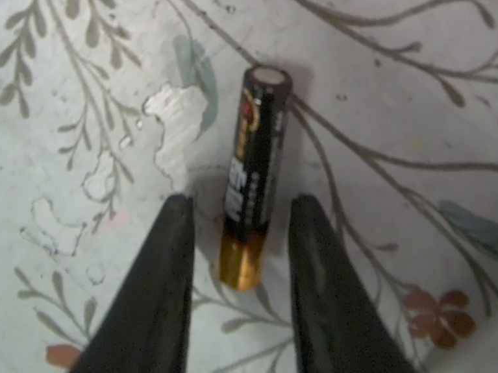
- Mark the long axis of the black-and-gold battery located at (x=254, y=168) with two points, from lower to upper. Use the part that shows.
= (x=235, y=289) and (x=270, y=66)
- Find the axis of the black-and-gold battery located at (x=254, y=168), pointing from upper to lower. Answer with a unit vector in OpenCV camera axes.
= [-0.15, 0.81, 0.56]
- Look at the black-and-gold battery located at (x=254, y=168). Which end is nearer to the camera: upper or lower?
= the upper end
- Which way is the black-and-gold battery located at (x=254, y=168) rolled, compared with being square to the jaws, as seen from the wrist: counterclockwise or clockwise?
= clockwise
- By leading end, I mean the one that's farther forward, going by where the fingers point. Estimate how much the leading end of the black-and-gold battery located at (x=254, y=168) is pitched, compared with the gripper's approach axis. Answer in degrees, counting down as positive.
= -74
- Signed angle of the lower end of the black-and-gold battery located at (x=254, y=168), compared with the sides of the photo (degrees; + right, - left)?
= -9
